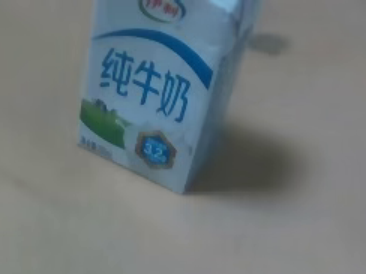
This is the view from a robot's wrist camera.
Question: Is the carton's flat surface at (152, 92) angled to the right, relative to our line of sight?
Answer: No

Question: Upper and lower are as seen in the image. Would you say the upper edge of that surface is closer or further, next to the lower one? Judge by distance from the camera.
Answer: Closer

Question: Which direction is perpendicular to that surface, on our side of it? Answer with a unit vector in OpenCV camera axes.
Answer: (-0.45, 0.55, -0.71)

